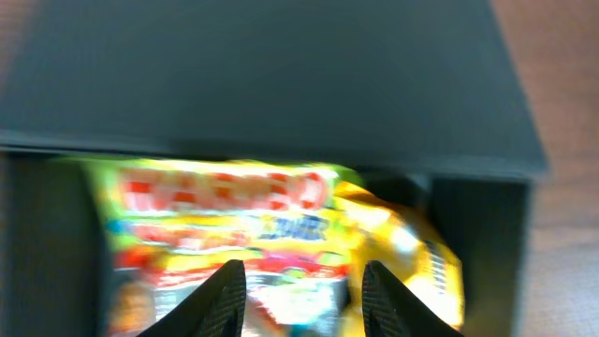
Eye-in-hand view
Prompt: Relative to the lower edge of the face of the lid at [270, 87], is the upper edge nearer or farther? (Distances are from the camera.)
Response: Farther

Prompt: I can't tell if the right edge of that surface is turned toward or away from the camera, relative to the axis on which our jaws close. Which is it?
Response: Away

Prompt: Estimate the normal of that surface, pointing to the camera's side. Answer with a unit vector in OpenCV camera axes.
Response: [0.14, -0.34, -0.93]

